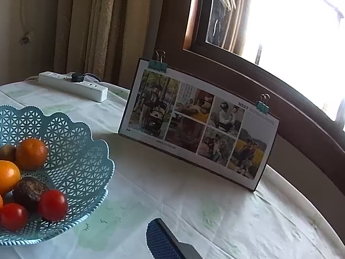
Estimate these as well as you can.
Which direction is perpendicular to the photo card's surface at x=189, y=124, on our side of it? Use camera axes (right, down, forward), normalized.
(0.06, 0.09, -0.99)
